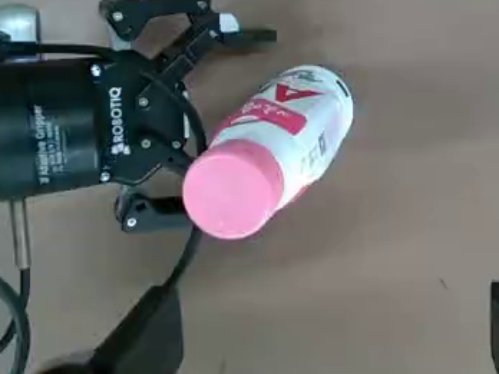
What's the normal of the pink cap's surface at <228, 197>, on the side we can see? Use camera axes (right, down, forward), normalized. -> [-0.18, 0.24, -0.95]
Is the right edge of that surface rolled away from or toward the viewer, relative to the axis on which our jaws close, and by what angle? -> 2 degrees away
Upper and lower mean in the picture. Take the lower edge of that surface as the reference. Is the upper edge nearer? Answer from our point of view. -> yes
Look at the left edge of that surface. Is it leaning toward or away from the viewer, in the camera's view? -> away
